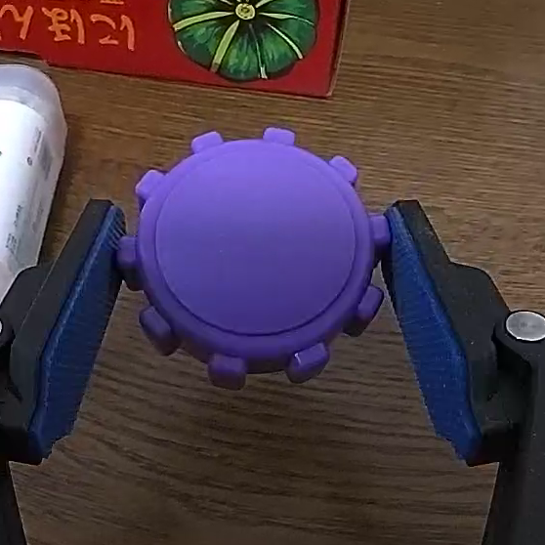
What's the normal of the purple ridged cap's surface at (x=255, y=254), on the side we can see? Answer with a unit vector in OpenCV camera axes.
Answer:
(0.05, -0.25, -0.97)
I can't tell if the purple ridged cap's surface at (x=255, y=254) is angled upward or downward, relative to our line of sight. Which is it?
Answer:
up
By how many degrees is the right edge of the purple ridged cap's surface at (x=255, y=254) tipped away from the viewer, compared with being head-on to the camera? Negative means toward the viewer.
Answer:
2
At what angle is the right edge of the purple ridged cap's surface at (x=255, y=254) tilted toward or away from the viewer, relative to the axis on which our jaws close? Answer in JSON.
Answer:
{"direction": "away", "degrees": 1}
